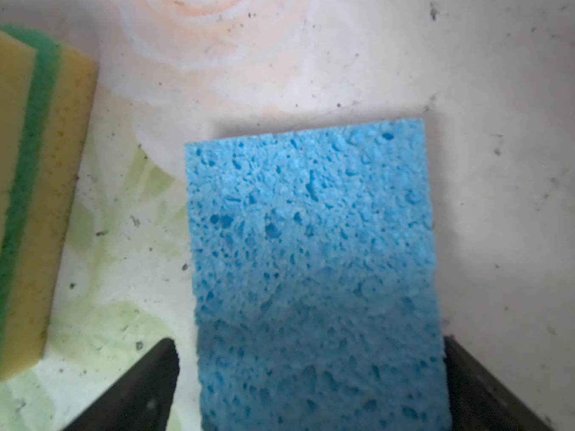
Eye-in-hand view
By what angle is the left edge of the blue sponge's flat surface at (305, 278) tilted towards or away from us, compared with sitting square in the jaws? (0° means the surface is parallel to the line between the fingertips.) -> 5° away
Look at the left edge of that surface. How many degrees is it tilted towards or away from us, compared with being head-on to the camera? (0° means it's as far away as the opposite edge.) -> 4° away
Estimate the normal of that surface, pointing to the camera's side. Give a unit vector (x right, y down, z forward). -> x=-0.14, y=0.06, z=-0.99
